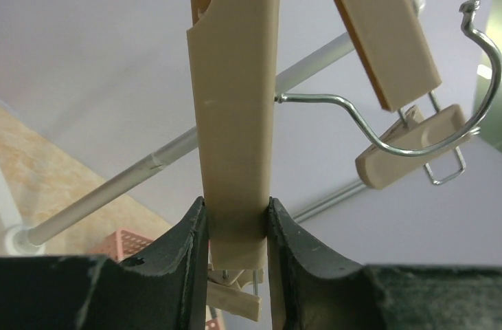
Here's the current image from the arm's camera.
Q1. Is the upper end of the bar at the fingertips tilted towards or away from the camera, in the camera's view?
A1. Towards.

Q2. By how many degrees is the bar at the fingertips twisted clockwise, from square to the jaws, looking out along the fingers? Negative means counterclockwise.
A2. -1

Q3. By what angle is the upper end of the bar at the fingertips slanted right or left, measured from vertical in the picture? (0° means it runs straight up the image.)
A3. Left by 2°.

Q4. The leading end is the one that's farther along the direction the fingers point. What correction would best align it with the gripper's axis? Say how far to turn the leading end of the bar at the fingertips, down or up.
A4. Turn it down by 71°.

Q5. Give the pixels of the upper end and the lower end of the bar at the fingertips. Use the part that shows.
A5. 228,0 and 238,269

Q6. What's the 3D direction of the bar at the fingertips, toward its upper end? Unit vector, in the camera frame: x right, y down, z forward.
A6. x=0.00, y=-0.86, z=-0.51

